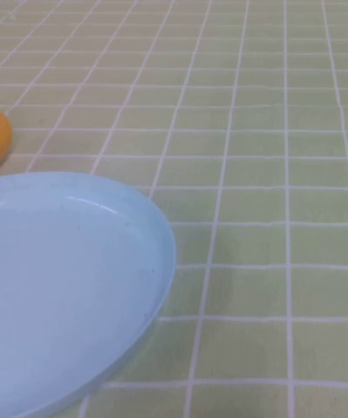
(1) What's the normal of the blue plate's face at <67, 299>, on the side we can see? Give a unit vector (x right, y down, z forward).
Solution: (-0.09, -0.75, -0.65)
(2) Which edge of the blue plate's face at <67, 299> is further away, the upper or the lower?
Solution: Upper
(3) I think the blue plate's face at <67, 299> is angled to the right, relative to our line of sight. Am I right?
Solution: No
